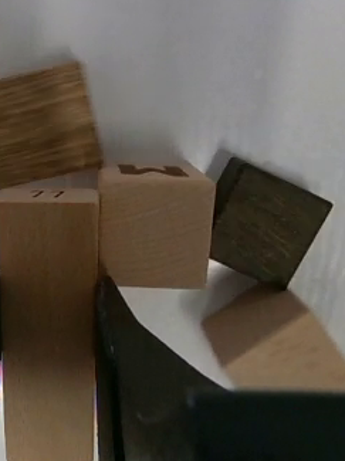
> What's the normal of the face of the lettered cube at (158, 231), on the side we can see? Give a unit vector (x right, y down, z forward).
(0.21, 0.23, -0.95)
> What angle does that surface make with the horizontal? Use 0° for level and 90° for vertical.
4°
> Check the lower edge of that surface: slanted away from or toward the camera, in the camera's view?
away
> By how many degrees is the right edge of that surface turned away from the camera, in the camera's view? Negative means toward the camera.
11
